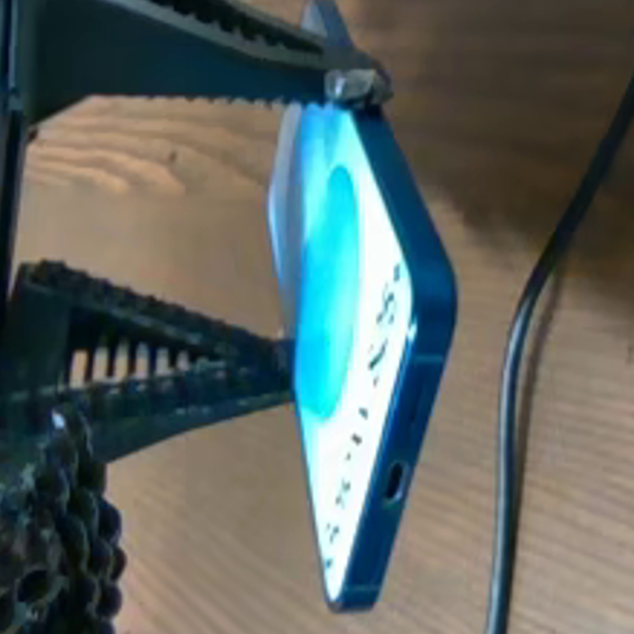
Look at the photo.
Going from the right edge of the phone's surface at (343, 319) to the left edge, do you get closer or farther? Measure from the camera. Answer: Farther.
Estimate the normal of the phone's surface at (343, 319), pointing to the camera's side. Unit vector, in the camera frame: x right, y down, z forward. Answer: [-0.97, -0.07, -0.22]
